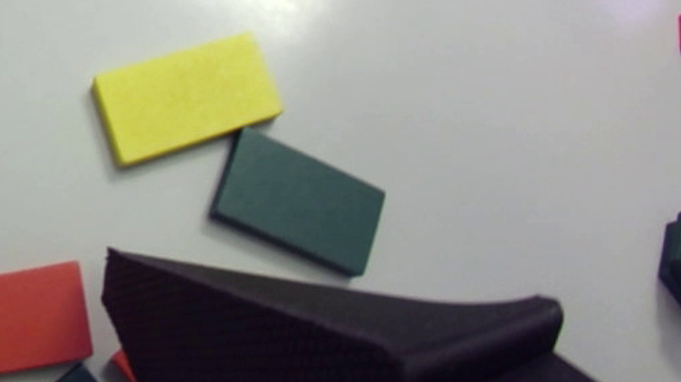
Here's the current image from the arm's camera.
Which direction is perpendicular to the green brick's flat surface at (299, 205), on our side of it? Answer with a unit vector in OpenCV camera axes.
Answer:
x=0.50, y=-0.18, z=-0.85
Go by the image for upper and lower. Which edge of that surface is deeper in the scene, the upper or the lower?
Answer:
upper
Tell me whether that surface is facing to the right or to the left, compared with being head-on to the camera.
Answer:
right
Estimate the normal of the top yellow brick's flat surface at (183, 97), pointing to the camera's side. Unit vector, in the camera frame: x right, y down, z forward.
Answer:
x=0.49, y=-0.15, z=-0.86
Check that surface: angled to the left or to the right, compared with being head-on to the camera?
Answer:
right
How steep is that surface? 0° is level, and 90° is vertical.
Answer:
1°
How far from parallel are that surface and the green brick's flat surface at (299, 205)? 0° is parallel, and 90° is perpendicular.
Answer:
1°
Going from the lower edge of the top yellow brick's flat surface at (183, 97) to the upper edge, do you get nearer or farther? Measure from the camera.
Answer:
farther
